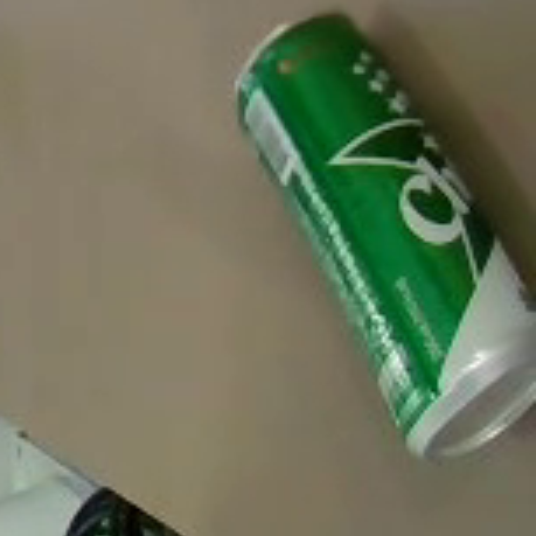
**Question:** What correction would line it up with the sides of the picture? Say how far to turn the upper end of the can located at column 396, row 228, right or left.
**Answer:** Turn it 28 degrees right

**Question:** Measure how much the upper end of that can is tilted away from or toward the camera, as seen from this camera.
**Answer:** 27 degrees away

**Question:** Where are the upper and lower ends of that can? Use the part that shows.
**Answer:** column 279, row 30 and column 496, row 435

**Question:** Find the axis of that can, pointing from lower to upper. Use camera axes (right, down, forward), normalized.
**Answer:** (-0.41, -0.79, 0.46)

